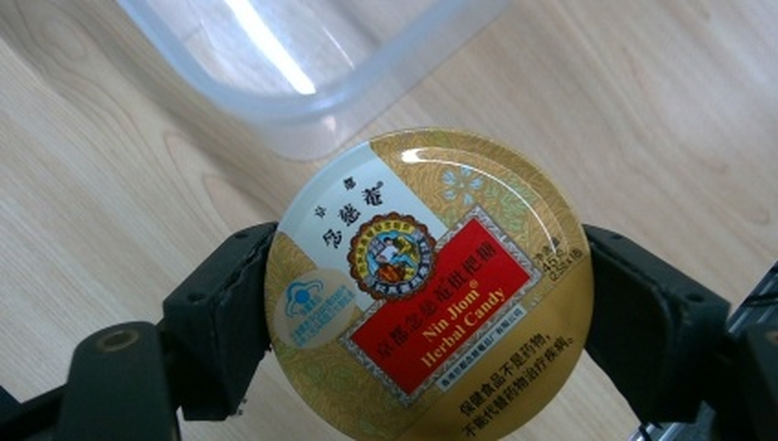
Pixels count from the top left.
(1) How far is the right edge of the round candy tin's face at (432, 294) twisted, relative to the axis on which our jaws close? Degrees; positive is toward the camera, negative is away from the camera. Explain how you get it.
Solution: Normal (right, down, forward): [-0.01, 0.07, -1.00]
Line between the fingertips: [1.00, 0.01, 0.01]
Result: 1
